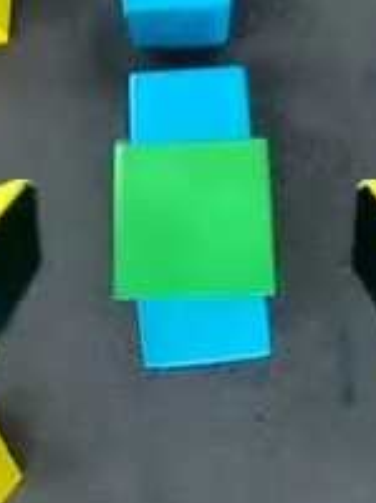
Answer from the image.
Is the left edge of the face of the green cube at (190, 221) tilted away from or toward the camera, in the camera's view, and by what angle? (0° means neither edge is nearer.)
2° away
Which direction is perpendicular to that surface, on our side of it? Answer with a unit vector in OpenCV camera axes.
(-0.04, 0.05, -1.00)
